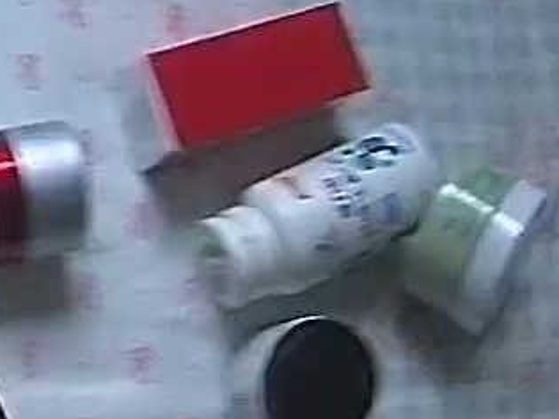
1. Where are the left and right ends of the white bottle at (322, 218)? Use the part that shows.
(206, 278) and (436, 155)
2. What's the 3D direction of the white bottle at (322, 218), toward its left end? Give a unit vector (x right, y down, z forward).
(-0.84, 0.40, -0.36)
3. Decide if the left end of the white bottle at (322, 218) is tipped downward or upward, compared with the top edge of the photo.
Down
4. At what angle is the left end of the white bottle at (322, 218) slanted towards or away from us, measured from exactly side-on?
Towards by 23°
